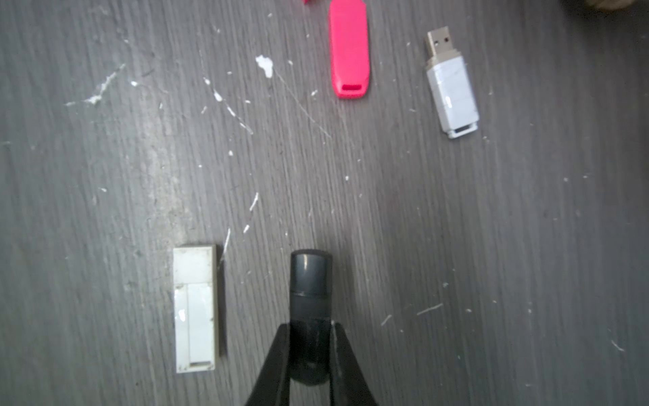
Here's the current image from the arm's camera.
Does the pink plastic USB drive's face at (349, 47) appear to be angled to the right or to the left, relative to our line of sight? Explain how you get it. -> Normal (right, down, forward): x=0.19, y=0.05, z=-0.98
Result: to the right
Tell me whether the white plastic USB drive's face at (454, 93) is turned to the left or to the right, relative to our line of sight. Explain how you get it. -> Normal (right, down, forward): x=0.13, y=0.08, z=-0.99
Result: to the right
